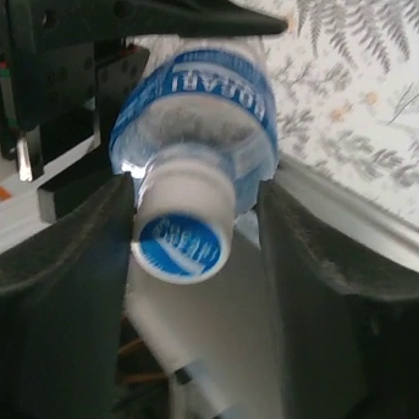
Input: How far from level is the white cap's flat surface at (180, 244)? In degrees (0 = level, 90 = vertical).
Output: 52°
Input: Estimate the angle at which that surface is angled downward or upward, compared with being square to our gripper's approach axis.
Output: 26° upward
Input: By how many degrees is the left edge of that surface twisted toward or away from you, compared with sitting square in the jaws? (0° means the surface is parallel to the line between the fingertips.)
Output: 4° away from me
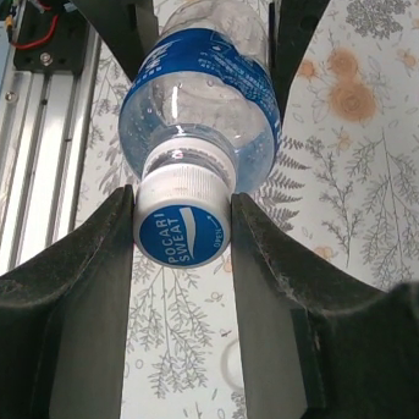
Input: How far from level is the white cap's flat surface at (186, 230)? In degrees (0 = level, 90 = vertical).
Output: 51°
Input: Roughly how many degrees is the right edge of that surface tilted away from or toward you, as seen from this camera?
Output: 3° toward me
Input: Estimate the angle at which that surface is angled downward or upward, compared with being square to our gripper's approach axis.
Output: 20° upward
